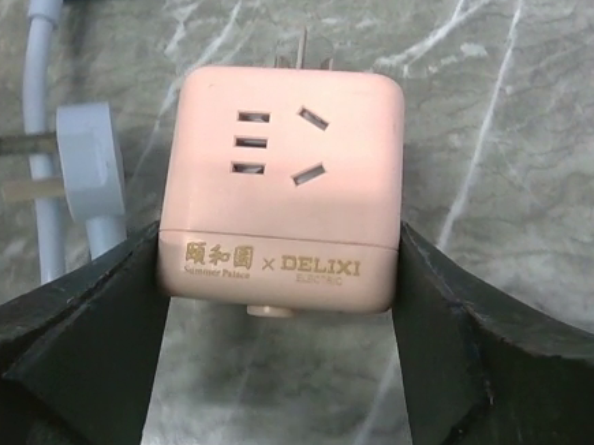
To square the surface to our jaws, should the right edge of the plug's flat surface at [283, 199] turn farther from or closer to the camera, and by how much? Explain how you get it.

Normal (right, down, forward): x=-0.05, y=-0.14, z=-0.99
Line between the fingertips: x=1.00, y=0.00, z=-0.01
Result: turn it farther from the camera by 2°

